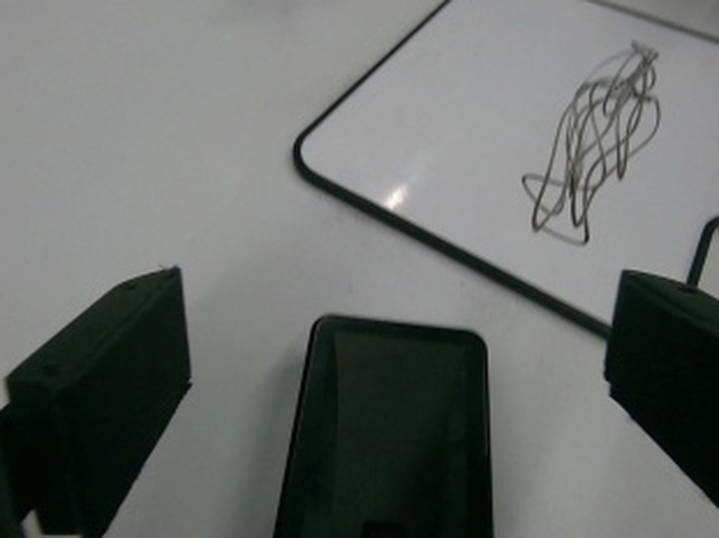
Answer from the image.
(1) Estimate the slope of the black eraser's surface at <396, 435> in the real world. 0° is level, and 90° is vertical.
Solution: 2°
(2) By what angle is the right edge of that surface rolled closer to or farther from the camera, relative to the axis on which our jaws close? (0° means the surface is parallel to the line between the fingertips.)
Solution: closer by 1°
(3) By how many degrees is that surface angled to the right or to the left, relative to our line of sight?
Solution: right by 4°
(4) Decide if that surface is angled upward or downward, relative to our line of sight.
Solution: up
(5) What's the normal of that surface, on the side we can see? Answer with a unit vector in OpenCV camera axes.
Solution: [0.00, -0.52, -0.86]
